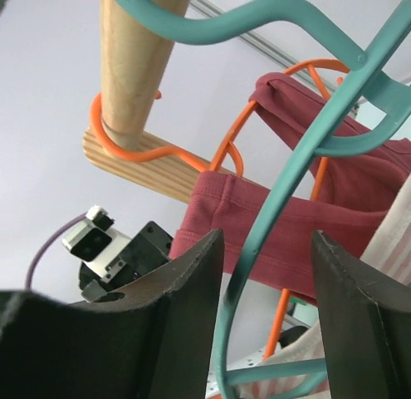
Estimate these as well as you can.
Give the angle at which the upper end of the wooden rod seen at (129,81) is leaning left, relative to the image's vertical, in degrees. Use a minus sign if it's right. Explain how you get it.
Ends: upper (136,6); lower (122,148)
Result: -6
